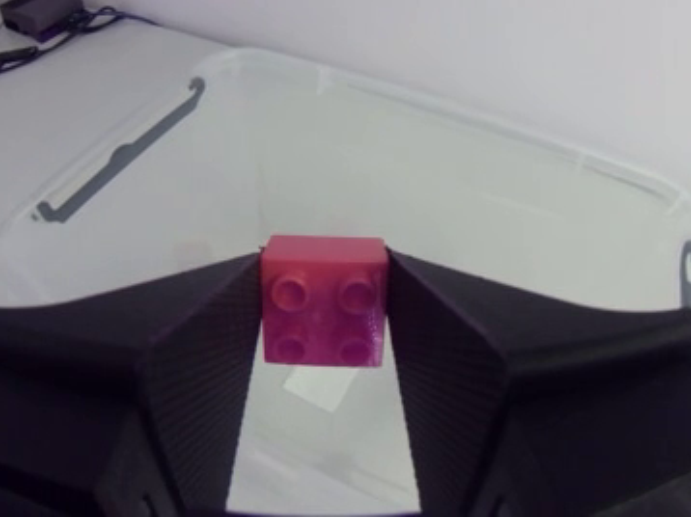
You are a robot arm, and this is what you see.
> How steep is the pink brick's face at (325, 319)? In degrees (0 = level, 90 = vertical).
55°
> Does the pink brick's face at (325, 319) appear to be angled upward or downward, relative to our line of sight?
down
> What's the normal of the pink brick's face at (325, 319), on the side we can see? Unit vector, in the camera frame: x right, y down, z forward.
(0.02, 0.35, -0.94)
